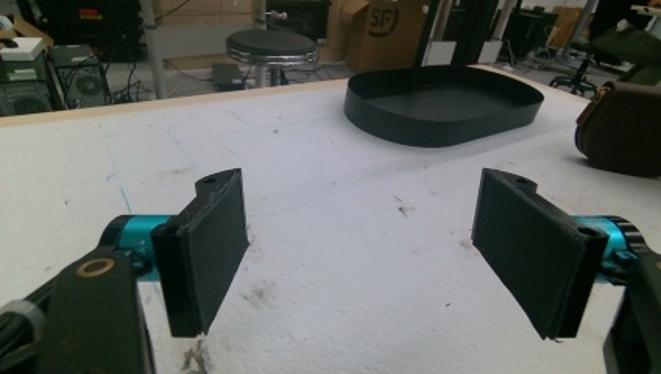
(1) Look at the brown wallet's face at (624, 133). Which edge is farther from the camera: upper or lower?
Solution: The lower edge.
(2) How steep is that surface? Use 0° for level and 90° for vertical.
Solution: 90°.
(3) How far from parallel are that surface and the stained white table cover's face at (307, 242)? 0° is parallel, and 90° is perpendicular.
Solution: 90°.
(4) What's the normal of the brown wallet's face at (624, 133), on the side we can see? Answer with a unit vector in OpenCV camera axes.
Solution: (-0.27, 0.53, -0.81)
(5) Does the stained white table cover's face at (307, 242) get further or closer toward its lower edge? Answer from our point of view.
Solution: Closer.
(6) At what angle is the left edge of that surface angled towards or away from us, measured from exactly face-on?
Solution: Towards us by 6°.
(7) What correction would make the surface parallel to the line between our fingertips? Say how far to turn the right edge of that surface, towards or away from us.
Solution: Turn it towards us by 6°.
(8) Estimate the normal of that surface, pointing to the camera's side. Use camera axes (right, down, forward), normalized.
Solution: (0.11, -0.81, -0.57)
